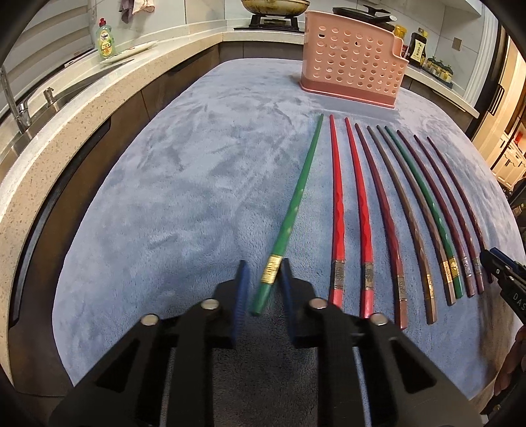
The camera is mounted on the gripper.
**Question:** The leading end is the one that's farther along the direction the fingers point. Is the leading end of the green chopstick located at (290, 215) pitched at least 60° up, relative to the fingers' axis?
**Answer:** Nope.

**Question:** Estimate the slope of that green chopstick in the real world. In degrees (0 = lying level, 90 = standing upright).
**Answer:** 0°.

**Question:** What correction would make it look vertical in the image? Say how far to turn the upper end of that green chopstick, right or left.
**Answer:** Turn it left by 19°.

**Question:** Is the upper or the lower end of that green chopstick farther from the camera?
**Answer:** Upper.

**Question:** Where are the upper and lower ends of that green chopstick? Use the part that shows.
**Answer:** (322, 114) and (254, 315)

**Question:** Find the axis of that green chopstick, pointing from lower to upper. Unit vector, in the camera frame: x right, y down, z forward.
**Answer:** (0.34, -0.77, 0.53)

